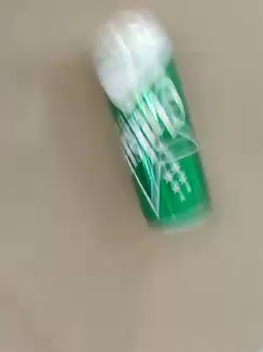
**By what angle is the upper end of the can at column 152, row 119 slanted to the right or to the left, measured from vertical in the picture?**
To the left by 17 deg

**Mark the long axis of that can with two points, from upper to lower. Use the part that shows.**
column 120, row 13 and column 186, row 225

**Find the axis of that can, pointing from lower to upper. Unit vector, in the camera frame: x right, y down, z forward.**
x=-0.33, y=-0.93, z=-0.16

